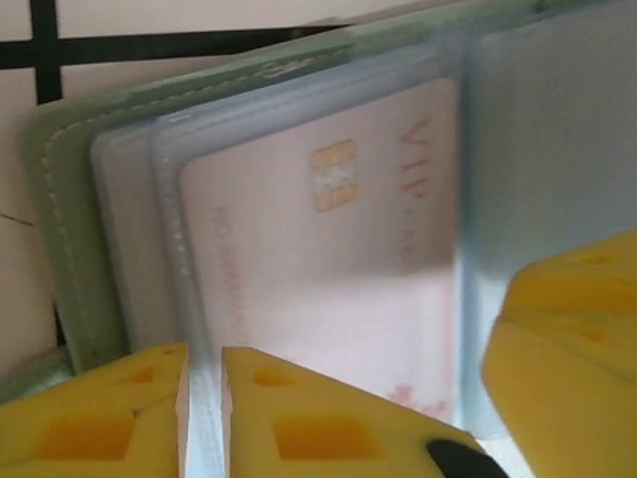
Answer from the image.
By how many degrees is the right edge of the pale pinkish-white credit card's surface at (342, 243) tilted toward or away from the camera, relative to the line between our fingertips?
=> 23 degrees away from the camera
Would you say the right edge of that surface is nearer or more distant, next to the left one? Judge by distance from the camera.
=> more distant
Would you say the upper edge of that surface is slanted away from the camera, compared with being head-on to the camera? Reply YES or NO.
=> NO
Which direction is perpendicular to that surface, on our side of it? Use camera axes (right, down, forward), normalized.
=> (0.56, 0.35, -0.75)
